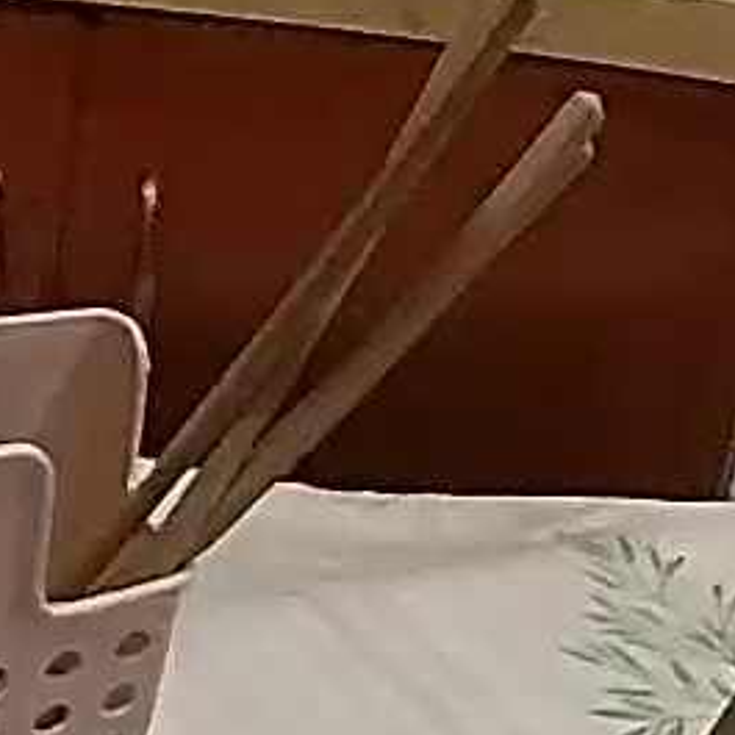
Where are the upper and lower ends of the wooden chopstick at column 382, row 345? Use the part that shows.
column 607, row 106 and column 143, row 573
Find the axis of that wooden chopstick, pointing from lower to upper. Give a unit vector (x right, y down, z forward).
x=0.72, y=-0.67, z=-0.18
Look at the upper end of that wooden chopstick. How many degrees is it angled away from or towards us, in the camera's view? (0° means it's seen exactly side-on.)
10° towards
